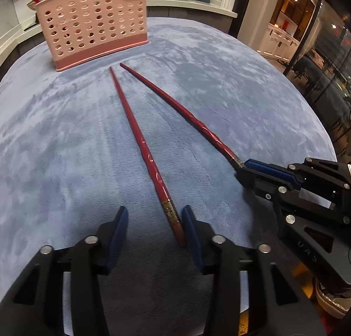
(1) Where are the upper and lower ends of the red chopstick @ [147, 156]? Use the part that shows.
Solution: [110, 67] and [185, 245]
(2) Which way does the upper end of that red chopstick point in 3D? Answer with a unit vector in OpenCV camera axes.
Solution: (-0.41, -0.86, 0.29)
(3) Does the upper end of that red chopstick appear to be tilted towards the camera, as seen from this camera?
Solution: No
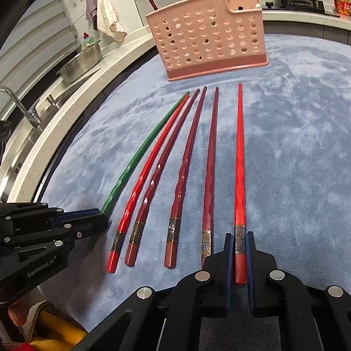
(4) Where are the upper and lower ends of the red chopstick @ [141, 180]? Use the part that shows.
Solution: [188, 94] and [110, 273]
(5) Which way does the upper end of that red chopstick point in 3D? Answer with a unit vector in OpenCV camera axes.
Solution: (0.32, -0.83, 0.45)
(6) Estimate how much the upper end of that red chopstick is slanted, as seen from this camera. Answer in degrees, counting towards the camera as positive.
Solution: -28
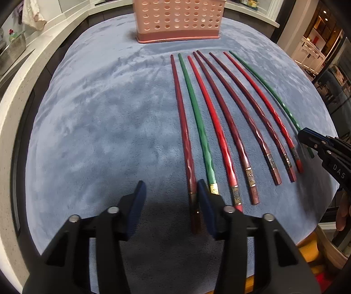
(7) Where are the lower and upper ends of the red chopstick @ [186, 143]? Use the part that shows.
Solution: [196, 233] and [171, 54]
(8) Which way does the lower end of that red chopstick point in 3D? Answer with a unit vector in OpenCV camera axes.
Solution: (0.10, 0.93, -0.34)
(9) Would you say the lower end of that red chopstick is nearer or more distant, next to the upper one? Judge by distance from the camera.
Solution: Nearer
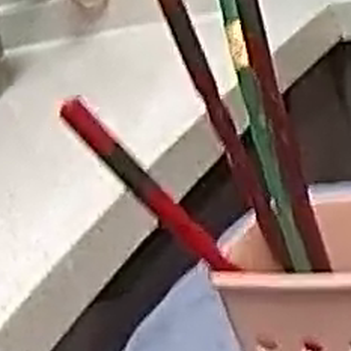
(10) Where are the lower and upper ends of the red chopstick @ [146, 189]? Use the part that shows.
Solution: [232, 276] and [64, 101]
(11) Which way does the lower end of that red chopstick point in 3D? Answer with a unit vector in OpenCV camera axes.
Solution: (0.67, 0.66, 0.34)
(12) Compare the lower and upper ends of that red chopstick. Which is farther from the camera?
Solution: The lower end
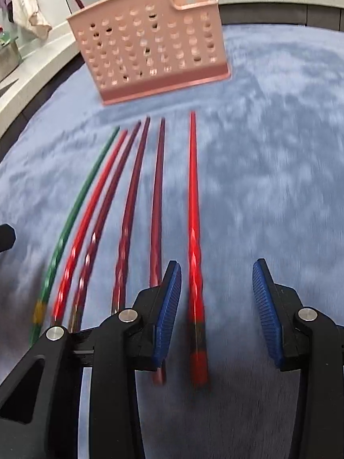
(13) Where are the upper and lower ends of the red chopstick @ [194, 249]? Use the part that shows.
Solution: [193, 111] and [200, 386]
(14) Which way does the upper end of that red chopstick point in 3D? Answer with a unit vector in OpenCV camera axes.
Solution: (0.03, -0.88, 0.48)
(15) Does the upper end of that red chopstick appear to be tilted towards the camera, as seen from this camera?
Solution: No
